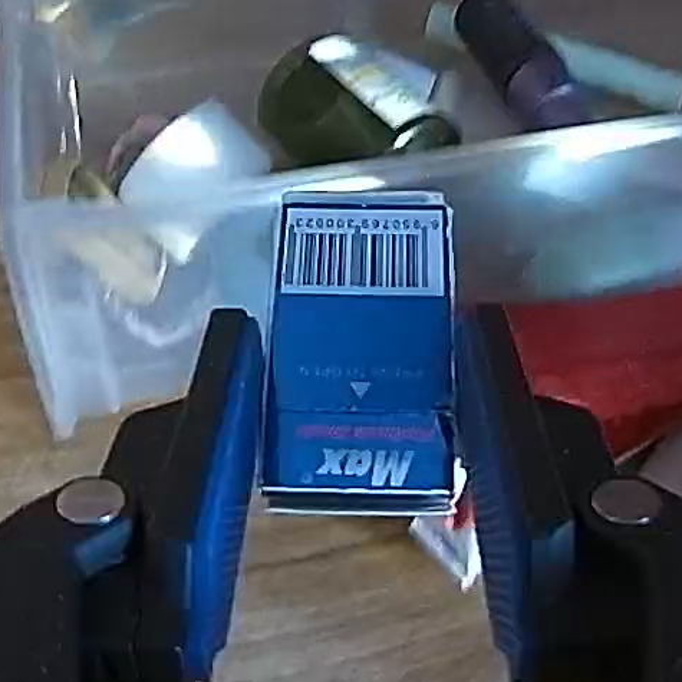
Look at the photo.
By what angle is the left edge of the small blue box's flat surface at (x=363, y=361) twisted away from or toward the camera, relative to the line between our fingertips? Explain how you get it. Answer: Normal (right, down, forward): [-0.10, -0.36, -0.93]
Line between the fingertips: [1.00, 0.01, 0.00]
Result: 5° away.
